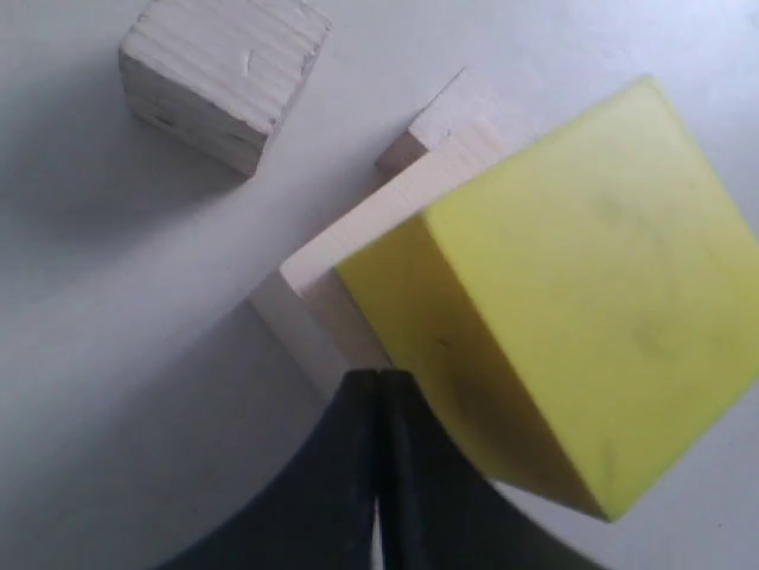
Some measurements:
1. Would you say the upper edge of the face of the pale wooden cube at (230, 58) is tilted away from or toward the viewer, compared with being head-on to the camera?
away
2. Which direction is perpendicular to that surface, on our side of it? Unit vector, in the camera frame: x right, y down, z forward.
[0.31, -0.12, -0.95]
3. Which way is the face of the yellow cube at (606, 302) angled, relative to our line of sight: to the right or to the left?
right
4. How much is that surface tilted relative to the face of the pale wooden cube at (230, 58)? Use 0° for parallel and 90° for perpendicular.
1 degree
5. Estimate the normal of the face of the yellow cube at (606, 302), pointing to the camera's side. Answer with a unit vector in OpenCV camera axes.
[0.29, -0.11, -0.95]
